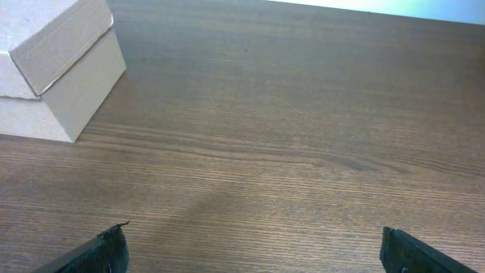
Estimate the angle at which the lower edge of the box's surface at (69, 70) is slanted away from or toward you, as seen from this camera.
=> 9 degrees away
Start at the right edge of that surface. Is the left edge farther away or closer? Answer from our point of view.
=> closer
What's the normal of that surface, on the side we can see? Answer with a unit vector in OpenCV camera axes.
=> [0.99, 0.15, -0.02]
